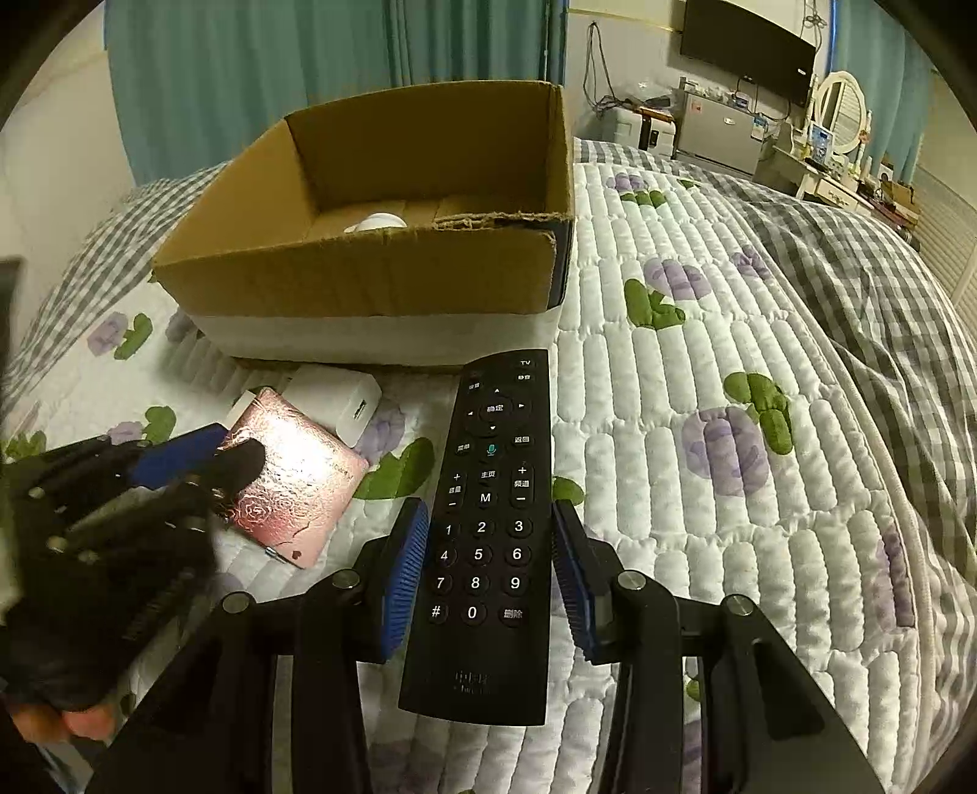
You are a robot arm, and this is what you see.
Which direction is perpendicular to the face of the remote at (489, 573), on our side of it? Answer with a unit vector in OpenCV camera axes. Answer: (-0.22, -0.72, -0.66)
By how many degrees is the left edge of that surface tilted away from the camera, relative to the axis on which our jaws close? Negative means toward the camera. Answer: 13
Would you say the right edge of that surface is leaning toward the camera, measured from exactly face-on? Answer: Yep.
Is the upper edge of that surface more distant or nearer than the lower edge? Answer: More distant.
